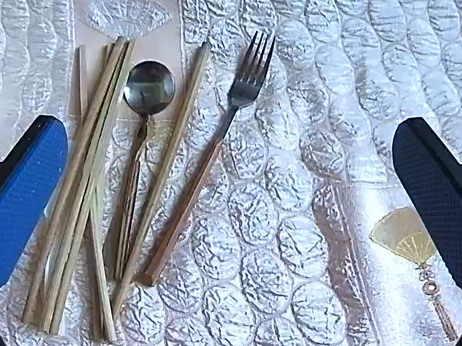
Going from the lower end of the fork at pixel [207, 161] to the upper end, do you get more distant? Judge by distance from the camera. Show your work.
Ends: upper [268, 35]; lower [143, 284]
Axis, lower to upper (right, down, forward): x=0.39, y=-0.86, z=0.32
Result: yes

